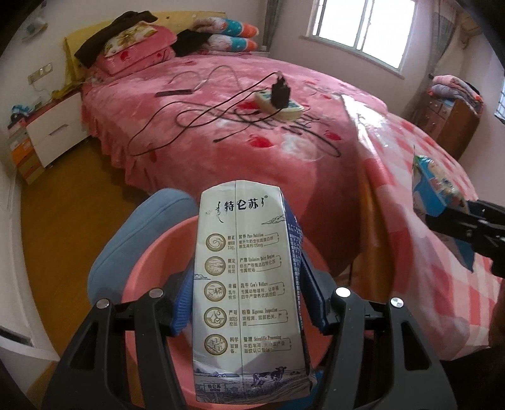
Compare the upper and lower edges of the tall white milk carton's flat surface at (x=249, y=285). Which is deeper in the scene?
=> Upper
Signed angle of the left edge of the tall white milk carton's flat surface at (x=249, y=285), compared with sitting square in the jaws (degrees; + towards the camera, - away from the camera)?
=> -7
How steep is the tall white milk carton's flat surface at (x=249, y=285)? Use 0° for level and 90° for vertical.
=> 12°
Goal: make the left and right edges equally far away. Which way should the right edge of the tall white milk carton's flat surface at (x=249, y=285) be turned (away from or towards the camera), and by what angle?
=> Turn it 6° away from the camera
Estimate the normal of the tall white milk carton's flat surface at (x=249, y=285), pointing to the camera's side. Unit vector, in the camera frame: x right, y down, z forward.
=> [-0.10, -0.60, -0.79]
